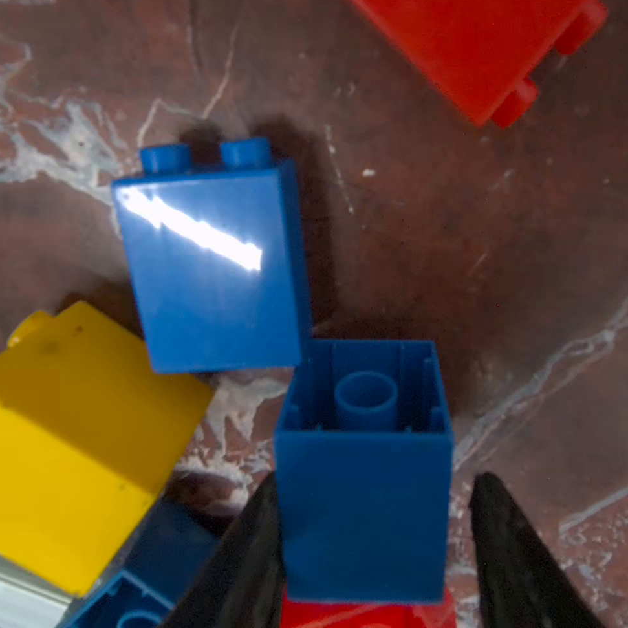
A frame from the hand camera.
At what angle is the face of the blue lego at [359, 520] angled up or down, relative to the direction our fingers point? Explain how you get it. Normal (right, down, forward): (-0.18, 0.35, -0.92)
Fingers: (0.11, -0.58, 0.81)
Result: 15° up
